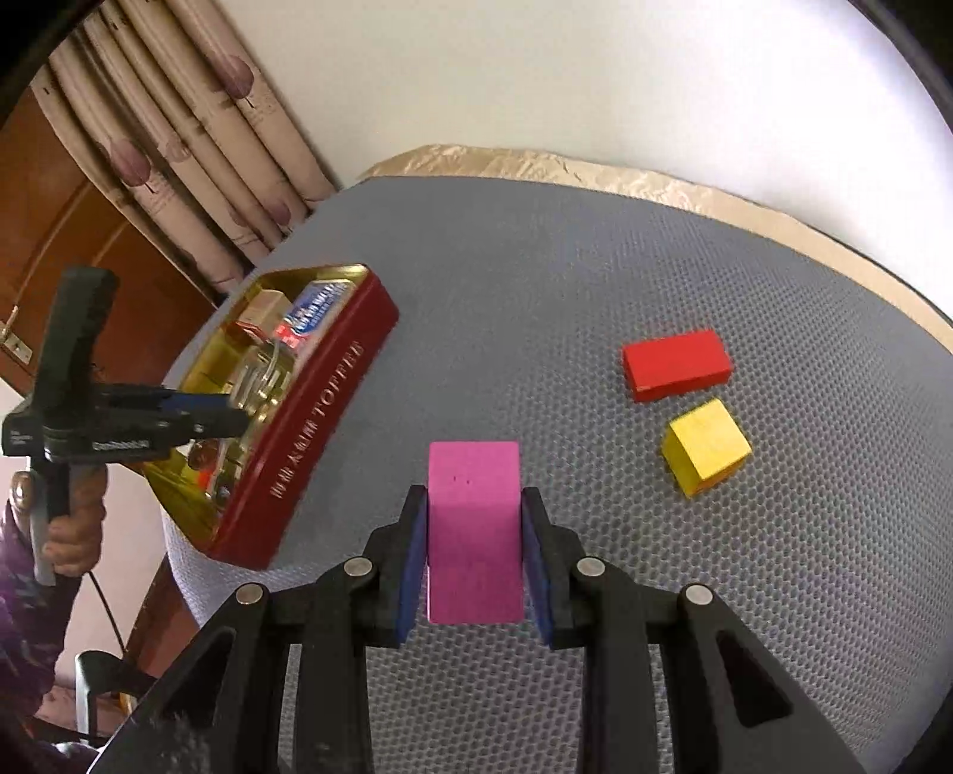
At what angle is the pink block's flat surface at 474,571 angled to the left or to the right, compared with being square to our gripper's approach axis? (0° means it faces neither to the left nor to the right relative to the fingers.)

To the left by 2°.

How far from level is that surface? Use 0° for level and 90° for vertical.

22°.

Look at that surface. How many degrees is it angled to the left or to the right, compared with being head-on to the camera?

To the left by 2°.

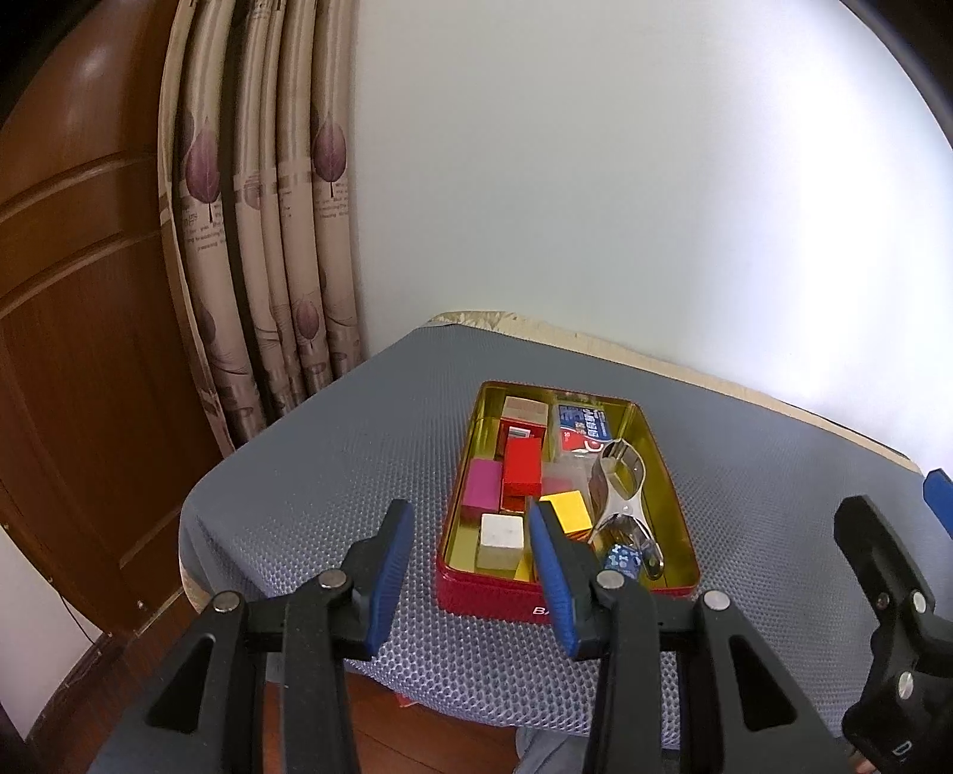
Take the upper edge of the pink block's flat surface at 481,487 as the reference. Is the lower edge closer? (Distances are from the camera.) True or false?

True.

